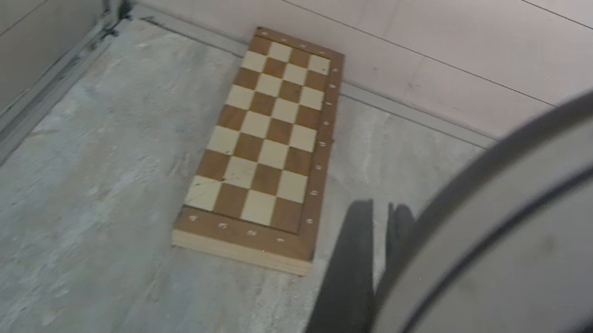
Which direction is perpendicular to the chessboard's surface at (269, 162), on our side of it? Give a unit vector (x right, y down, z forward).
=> x=0.22, y=-0.48, z=-0.85
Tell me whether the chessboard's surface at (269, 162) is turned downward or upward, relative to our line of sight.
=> Up.
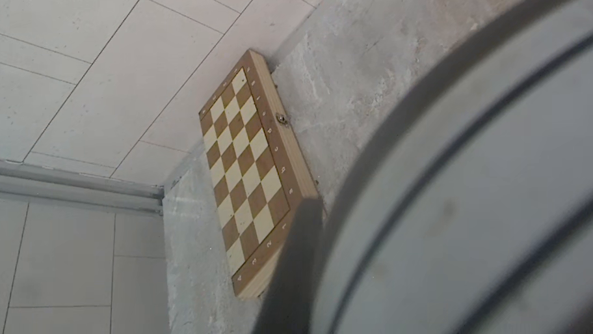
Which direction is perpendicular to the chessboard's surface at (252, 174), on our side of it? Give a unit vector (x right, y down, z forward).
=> x=-0.72, y=-0.17, z=-0.68
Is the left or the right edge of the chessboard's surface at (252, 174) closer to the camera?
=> Right.
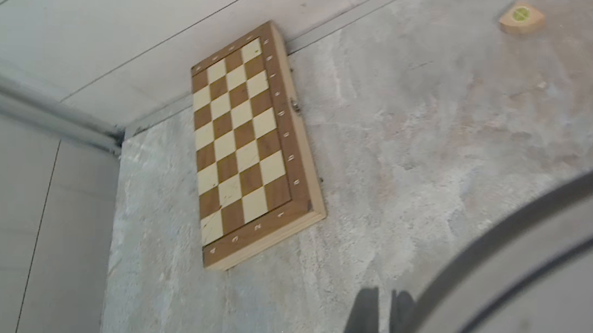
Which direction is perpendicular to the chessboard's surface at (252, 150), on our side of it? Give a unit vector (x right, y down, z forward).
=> x=-0.52, y=-0.30, z=-0.80
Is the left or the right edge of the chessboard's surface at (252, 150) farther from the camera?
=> Left.
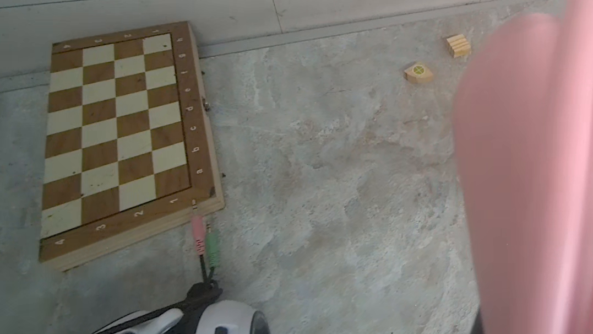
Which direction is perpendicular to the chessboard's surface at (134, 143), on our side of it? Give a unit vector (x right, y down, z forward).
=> x=-0.18, y=-0.44, z=-0.88
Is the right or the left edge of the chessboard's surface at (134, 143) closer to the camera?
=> Right.
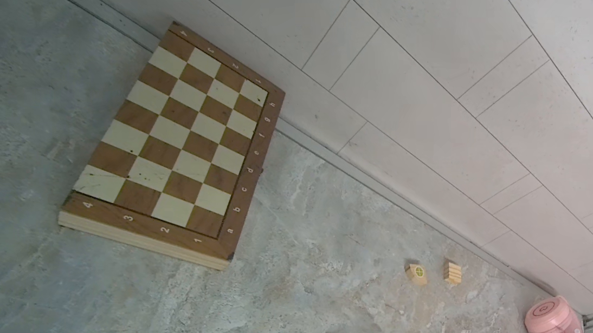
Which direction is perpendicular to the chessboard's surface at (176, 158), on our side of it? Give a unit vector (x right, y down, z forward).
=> x=0.43, y=-0.47, z=-0.77
